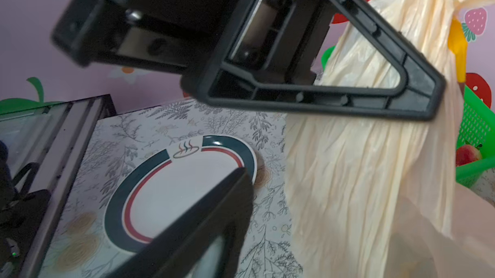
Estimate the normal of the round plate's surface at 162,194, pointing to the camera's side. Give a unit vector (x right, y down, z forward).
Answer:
(-0.10, -0.72, -0.69)
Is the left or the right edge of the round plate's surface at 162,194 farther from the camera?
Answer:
Left
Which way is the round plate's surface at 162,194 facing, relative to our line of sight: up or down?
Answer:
Up
